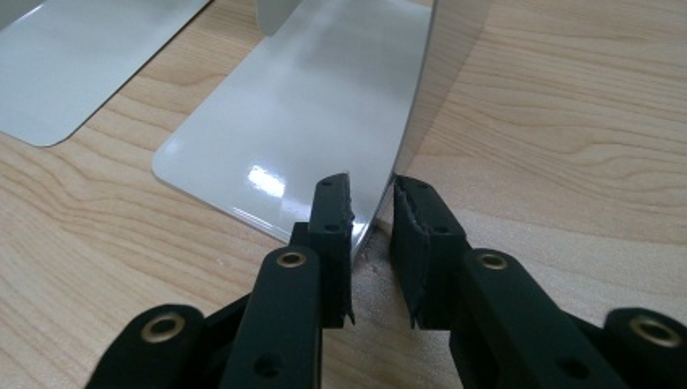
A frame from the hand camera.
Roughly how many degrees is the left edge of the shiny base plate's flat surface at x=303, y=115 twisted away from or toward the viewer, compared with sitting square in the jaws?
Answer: Away by 2 degrees.
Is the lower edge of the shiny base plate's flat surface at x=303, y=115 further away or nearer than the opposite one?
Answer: Nearer.
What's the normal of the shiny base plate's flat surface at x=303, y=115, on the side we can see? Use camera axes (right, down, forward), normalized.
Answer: [-0.03, -0.51, -0.86]
